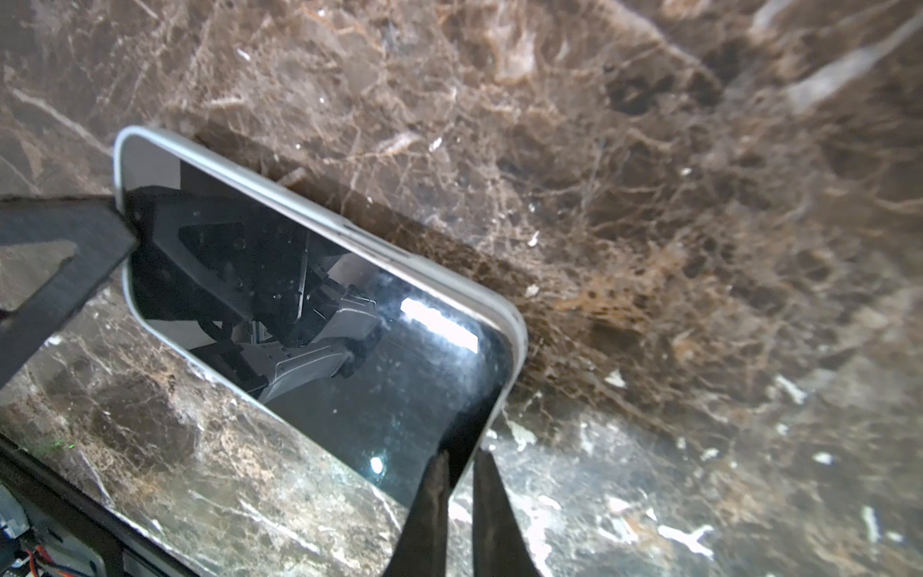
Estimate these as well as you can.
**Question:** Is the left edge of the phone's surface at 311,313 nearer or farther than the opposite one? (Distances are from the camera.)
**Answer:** Farther.

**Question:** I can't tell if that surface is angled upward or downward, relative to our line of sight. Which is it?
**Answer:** Down.

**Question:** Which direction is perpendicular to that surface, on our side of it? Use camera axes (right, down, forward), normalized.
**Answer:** x=-0.32, y=0.27, z=-0.91

